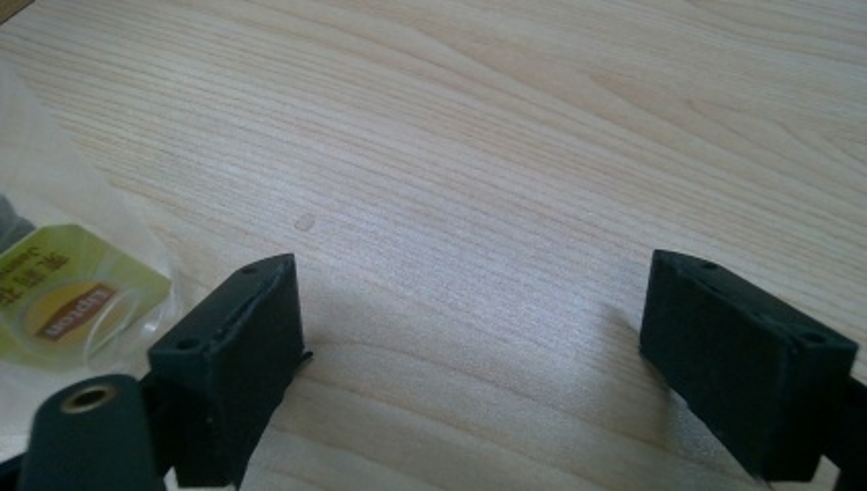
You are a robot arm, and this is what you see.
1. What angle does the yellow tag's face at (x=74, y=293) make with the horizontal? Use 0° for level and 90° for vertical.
83°
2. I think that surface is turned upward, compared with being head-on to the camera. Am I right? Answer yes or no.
no
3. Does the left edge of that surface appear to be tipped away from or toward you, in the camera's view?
toward
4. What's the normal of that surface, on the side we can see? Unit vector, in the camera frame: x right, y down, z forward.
(0.77, 0.50, -0.40)
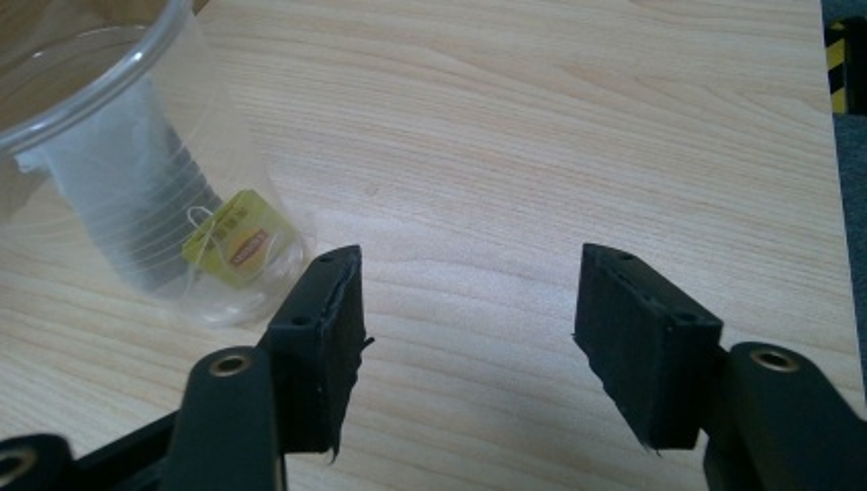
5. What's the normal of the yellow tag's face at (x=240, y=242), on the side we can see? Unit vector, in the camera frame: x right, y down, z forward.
(0.76, 0.42, -0.49)
